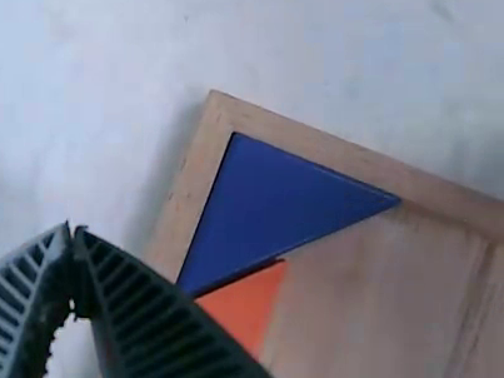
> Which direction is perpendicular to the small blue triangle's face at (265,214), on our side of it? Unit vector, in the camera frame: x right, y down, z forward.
(0.19, -0.12, -0.97)
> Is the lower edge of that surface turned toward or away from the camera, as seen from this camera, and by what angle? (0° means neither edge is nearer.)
Toward the camera by 5°.
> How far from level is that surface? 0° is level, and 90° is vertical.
3°.
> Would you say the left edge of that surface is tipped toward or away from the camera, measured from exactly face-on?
Toward the camera.
